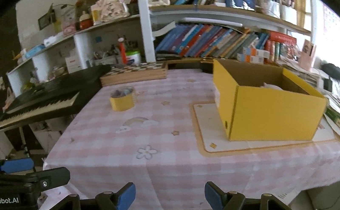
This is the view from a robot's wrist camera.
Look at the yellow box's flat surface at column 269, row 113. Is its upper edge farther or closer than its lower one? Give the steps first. Normal (right, down, forward): x=-0.08, y=0.48, z=-0.87
Result: closer
